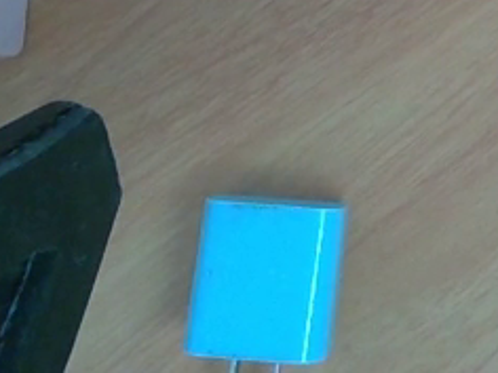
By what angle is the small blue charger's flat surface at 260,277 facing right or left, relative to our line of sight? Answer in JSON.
{"direction": "left", "degrees": 15}
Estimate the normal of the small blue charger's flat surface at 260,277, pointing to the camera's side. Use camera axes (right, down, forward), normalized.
(-0.28, 0.02, -0.96)
